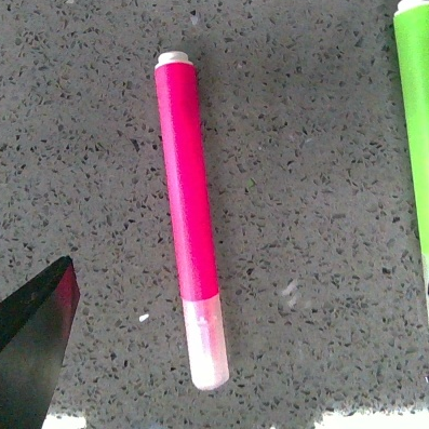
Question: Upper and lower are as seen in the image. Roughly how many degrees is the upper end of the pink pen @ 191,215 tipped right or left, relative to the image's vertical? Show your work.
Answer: Ends: upper 172,52; lower 211,389
Result: 7 degrees left

